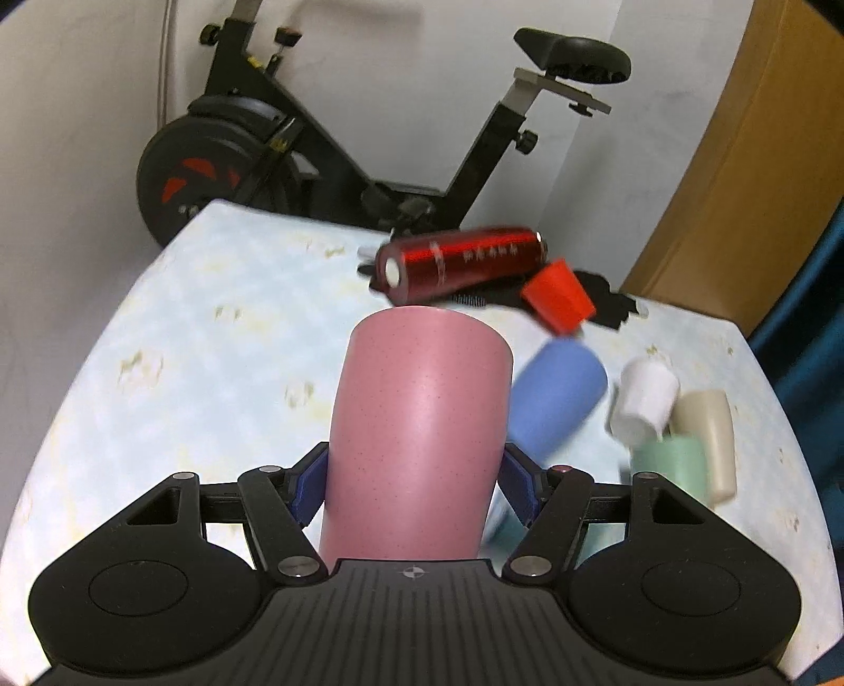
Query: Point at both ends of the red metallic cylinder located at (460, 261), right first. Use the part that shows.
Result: (545, 245) and (375, 279)
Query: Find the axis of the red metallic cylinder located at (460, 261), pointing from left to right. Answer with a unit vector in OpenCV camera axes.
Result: [0.87, -0.27, 0.42]
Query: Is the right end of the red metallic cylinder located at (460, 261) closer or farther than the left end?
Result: farther
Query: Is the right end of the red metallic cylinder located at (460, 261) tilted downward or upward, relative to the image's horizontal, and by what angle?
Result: 11 deg upward
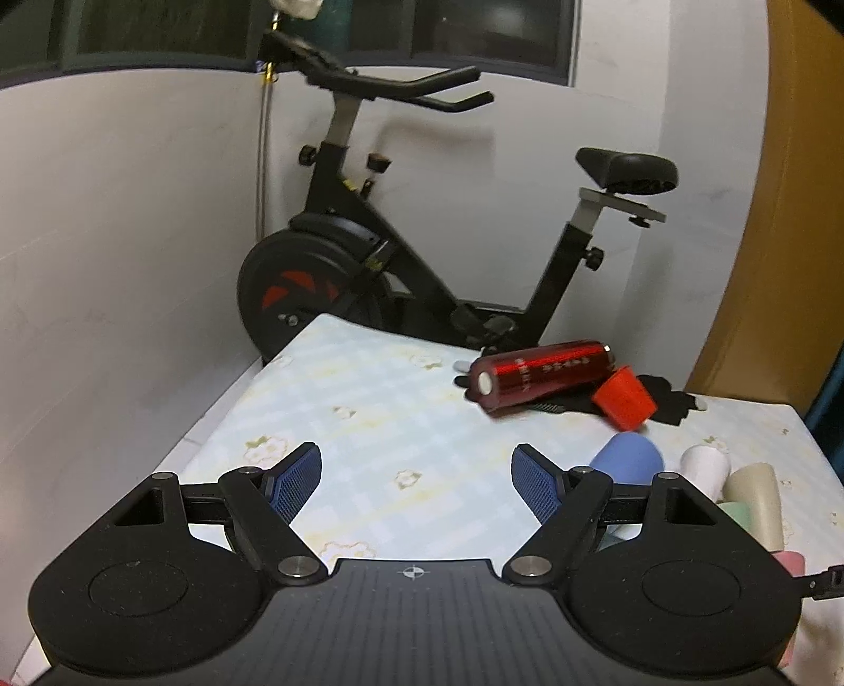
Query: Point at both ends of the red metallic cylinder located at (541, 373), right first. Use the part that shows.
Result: (613, 356) and (468, 389)
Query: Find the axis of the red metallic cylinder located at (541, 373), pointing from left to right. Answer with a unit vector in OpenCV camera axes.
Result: [0.95, -0.15, 0.27]
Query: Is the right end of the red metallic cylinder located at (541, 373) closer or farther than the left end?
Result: farther
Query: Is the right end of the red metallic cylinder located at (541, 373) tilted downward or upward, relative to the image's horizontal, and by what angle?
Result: 13 deg upward
